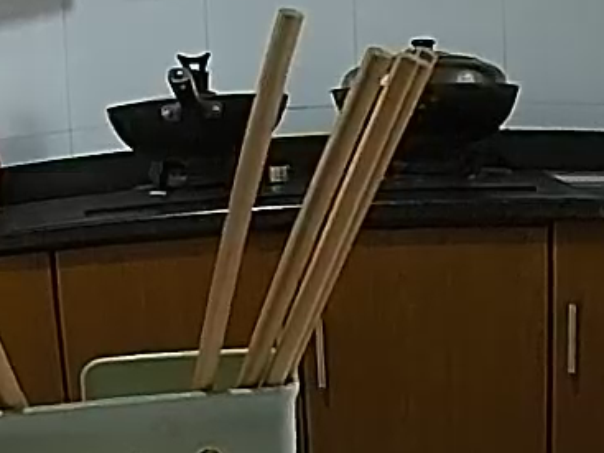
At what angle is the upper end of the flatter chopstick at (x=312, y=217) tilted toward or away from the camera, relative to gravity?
17° toward
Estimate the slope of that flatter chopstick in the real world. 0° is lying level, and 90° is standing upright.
62°
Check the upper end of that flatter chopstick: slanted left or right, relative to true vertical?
Right
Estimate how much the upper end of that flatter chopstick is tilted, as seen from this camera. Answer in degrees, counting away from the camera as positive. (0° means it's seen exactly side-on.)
-20
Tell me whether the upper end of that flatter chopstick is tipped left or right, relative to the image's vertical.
Right
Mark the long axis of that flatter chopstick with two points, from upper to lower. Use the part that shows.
(x=382, y=50) and (x=245, y=386)
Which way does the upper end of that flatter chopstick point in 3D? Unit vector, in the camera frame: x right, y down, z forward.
[0.34, -0.88, -0.34]
